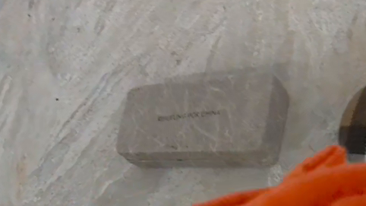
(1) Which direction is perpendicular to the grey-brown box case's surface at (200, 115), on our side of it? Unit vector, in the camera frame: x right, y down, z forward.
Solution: [-0.57, -0.42, -0.71]
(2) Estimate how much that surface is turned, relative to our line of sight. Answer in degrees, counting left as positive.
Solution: 37
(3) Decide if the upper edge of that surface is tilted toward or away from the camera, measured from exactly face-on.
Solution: Away.
